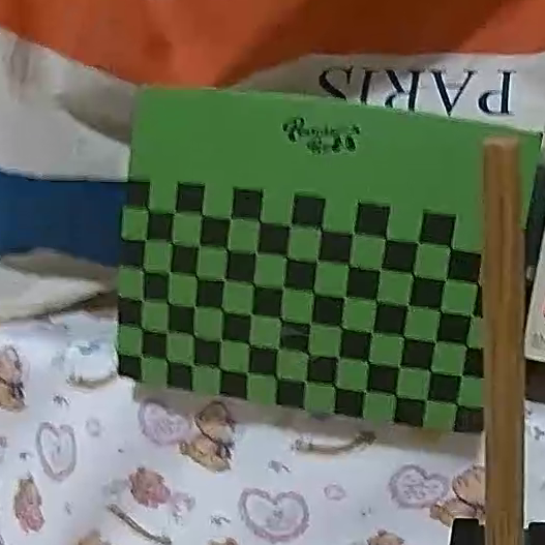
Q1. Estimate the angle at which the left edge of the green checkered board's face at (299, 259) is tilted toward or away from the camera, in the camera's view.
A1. Away by 13 degrees

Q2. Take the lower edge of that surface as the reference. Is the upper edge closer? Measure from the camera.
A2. Yes

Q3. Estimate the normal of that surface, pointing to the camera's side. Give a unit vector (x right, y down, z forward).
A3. (-0.26, 0.17, -0.95)

